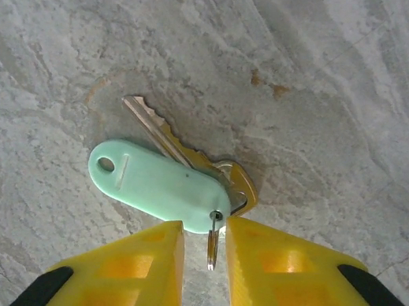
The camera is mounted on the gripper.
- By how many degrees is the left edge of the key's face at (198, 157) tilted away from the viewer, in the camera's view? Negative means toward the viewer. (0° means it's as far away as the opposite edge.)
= 7
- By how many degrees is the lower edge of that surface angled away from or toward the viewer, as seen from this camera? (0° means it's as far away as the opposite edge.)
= away by 24°
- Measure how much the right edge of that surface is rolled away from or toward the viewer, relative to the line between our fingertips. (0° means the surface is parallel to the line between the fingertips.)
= toward by 6°
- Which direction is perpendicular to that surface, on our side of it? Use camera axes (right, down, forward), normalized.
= x=-0.10, y=0.40, z=-0.91
